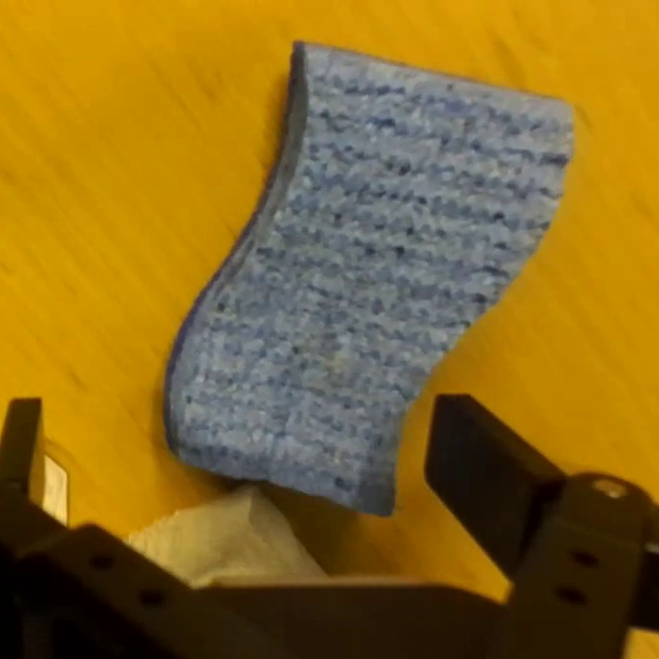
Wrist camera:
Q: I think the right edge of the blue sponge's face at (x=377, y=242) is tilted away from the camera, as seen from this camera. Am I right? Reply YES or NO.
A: YES
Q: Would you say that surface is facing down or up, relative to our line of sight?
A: down
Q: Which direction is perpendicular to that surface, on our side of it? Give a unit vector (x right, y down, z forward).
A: [0.11, 0.36, -0.93]
